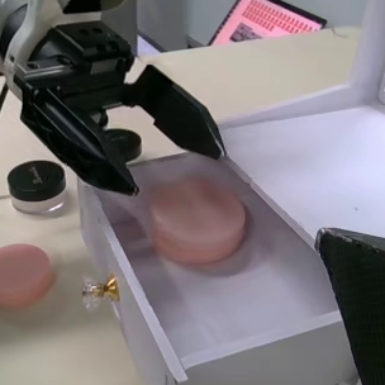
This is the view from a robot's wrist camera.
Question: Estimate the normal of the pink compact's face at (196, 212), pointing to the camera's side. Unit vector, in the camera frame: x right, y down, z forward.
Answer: [0.13, -0.73, -0.67]

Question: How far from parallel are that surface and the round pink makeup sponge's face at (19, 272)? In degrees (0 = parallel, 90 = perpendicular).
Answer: 7°.

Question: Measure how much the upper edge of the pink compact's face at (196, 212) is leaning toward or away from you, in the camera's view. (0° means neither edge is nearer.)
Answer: Away from me by 45°.

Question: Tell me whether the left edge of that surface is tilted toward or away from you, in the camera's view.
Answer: Toward me.

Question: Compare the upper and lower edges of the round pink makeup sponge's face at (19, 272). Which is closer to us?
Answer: The lower edge.

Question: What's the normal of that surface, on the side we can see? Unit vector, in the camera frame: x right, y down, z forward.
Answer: [0.06, -0.80, -0.59]

